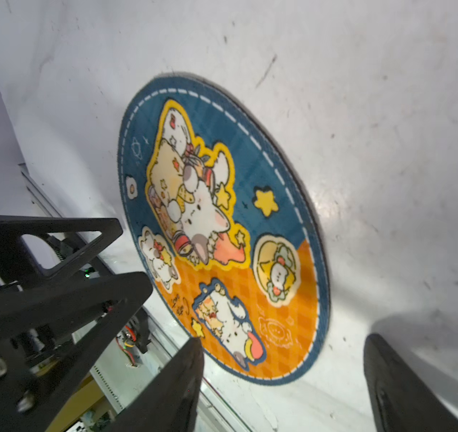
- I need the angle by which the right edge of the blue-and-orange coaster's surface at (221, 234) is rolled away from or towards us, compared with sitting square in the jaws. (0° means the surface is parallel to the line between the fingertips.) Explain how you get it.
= Normal (right, down, forward): [-0.71, 0.33, -0.62]
Line between the fingertips: [0.98, 0.01, -0.22]
Result: 34 deg towards us
